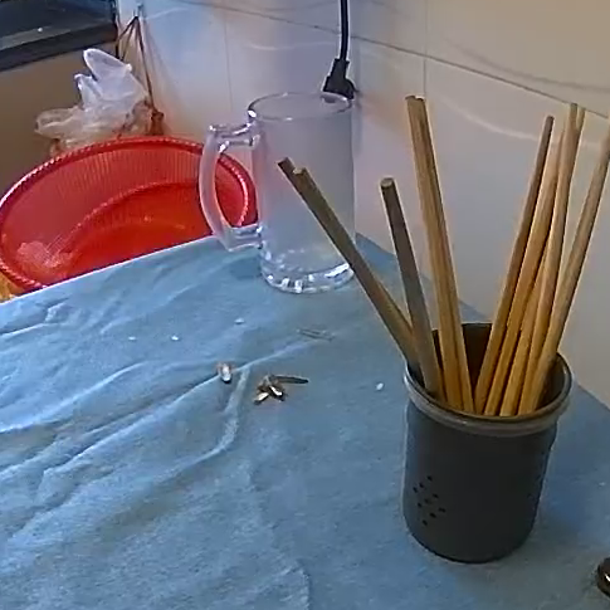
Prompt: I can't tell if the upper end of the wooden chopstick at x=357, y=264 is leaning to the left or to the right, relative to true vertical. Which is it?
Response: To the left

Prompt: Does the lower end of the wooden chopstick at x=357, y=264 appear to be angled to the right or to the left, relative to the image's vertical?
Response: To the right

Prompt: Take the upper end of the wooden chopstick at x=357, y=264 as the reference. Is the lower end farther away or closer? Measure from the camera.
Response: Farther away

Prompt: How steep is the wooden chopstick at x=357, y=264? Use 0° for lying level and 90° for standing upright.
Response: 60°

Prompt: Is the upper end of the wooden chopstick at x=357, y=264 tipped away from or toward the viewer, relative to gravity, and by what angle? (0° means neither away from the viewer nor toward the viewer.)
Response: 1° away from the viewer

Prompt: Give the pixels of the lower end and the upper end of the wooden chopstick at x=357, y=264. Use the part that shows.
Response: x=426, y=372 and x=286, y=157

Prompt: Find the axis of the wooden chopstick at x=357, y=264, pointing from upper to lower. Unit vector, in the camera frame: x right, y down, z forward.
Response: (0.53, 0.76, 0.38)

